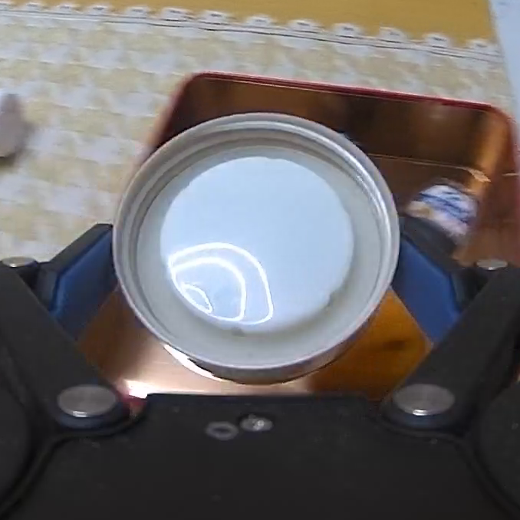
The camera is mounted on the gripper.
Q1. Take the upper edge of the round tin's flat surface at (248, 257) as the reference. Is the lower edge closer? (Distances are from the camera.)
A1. yes

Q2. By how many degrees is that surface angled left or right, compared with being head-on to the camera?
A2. left by 6°

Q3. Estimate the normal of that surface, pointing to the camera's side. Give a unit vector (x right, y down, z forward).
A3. (-0.08, -0.37, -0.93)

